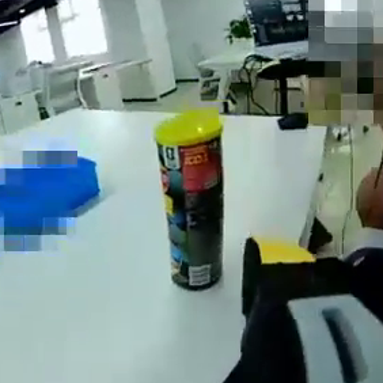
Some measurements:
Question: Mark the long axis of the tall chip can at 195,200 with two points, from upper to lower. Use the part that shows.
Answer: 186,111 and 197,289

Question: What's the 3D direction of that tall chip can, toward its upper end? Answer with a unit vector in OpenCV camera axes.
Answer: (-0.09, -0.87, -0.49)

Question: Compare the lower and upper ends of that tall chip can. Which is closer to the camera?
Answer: The upper end.

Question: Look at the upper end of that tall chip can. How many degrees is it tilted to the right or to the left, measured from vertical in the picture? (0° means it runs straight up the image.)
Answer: To the left by 4 degrees.

